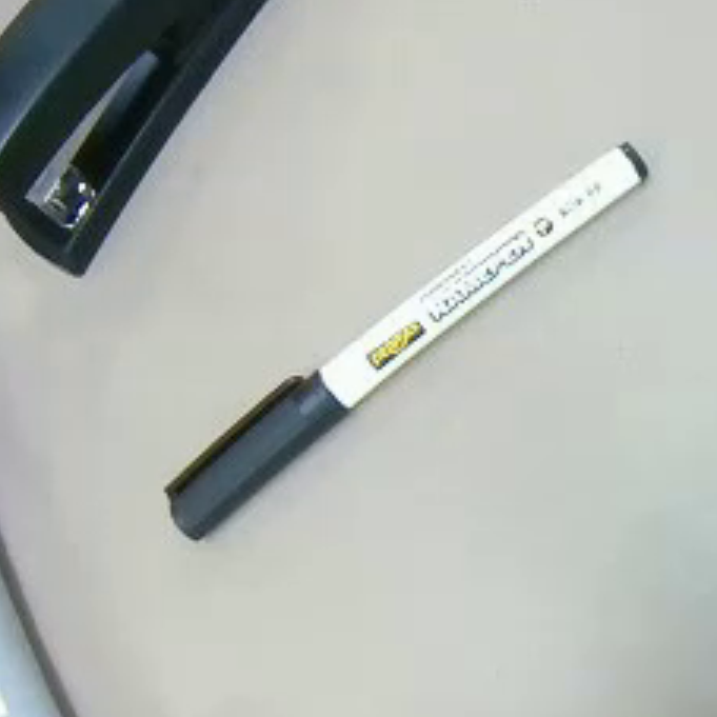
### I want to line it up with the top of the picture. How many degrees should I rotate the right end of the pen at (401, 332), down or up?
turn it down by 38 degrees

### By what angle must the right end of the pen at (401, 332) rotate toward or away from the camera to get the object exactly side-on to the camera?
turn it away from the camera by 4 degrees

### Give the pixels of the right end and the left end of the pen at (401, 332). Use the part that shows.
(641, 160) and (173, 520)

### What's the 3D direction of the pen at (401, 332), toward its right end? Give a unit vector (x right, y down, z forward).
[0.79, -0.60, -0.11]

